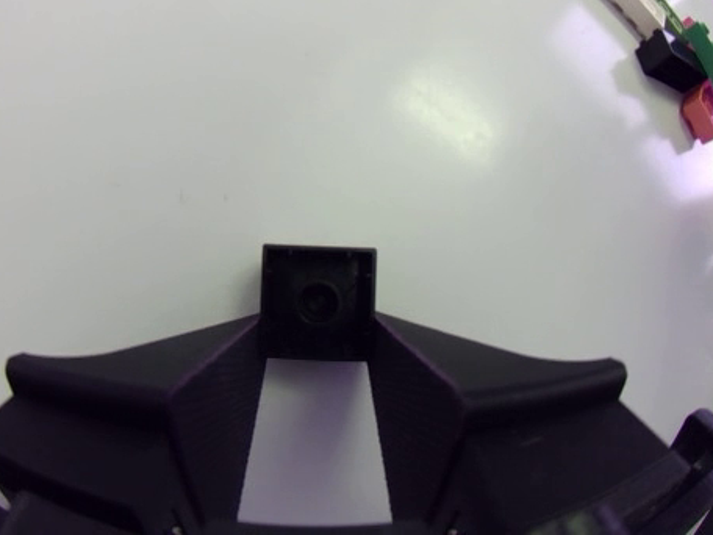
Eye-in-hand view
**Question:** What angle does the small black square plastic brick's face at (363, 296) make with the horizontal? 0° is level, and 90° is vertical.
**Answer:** 5 deg

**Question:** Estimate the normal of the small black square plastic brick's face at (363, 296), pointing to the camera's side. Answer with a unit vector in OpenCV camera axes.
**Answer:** (0.11, 0.06, -0.99)

